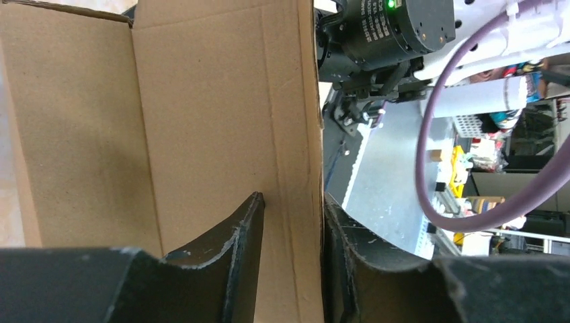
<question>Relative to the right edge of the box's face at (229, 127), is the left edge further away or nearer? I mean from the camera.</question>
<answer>further away</answer>
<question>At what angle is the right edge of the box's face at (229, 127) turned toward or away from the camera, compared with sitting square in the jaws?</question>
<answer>toward by 29°</answer>
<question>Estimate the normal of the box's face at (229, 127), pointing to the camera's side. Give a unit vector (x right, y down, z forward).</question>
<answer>(-0.50, 0.12, -0.86)</answer>
